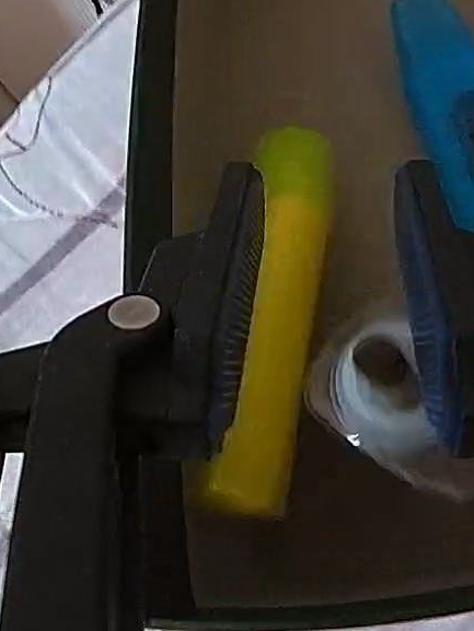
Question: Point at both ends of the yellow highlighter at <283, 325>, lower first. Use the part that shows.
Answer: <257, 517> and <309, 129>

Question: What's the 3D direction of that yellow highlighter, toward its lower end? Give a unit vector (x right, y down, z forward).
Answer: x=-0.16, y=0.87, z=-0.46

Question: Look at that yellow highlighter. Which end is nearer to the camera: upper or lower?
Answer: Lower.

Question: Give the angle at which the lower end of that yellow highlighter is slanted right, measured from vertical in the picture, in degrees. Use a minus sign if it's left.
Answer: -8

